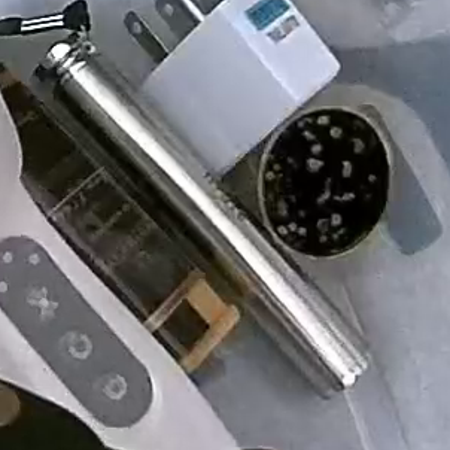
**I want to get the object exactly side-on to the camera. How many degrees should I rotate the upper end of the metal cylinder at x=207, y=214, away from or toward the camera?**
Turn it 7° away from the camera

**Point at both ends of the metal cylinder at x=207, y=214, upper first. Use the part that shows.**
x=53, y=47 and x=352, y=383

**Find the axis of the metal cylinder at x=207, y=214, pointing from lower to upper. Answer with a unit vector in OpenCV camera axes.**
x=-0.67, y=-0.73, z=-0.14

